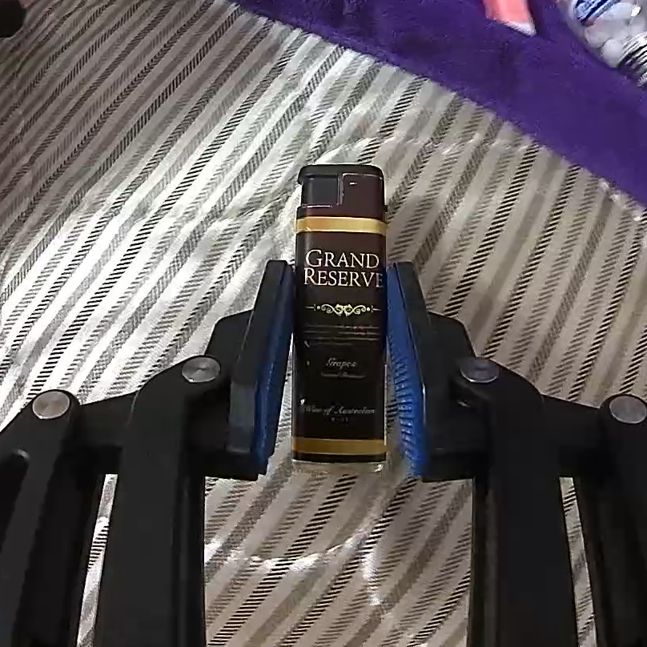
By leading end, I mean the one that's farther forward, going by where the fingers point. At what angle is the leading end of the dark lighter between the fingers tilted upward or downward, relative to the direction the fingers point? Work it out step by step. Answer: Ends: upper [337, 164]; lower [342, 470]
Axis, lower to upper (right, down, forward): x=-0.01, y=-1.00, z=0.10
Fingers: x=0.03, y=-0.57, z=0.82
Result: 49 degrees up.
